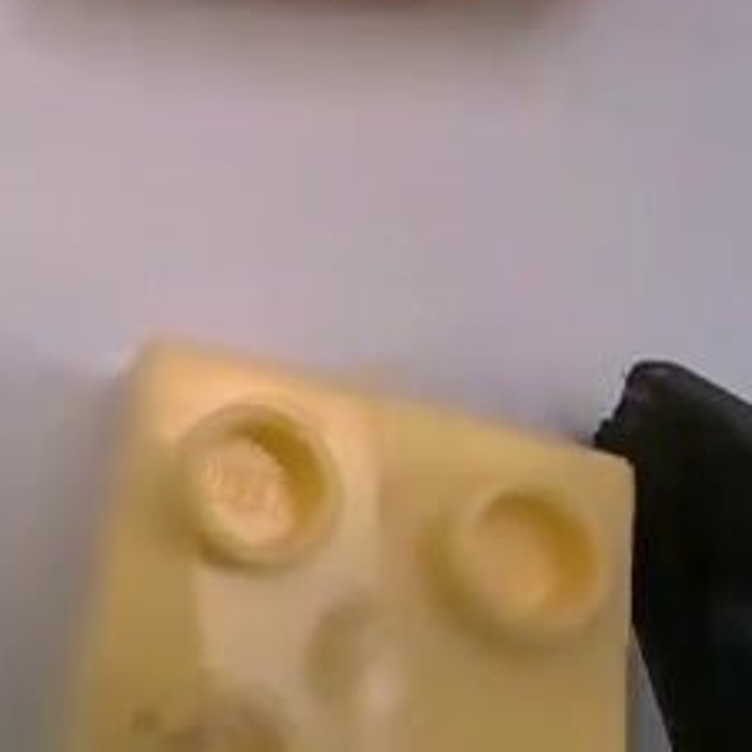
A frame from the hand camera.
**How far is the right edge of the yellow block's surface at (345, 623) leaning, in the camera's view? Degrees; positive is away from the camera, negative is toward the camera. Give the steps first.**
Normal (right, down, forward): [0.32, -0.23, -0.92]
Result: 17

